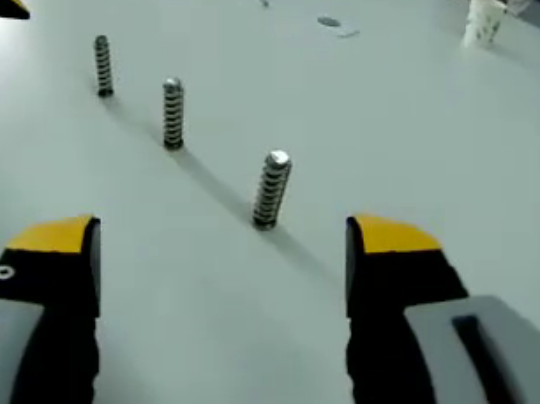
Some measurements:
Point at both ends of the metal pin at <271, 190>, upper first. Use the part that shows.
<281, 150> and <261, 229>

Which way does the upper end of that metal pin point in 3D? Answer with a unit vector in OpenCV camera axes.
x=0.17, y=-0.66, z=-0.73

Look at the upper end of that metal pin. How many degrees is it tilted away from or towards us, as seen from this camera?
46 degrees towards

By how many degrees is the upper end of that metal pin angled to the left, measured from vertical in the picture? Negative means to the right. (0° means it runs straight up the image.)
-14

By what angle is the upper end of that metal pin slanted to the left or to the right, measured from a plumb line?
1 degree right

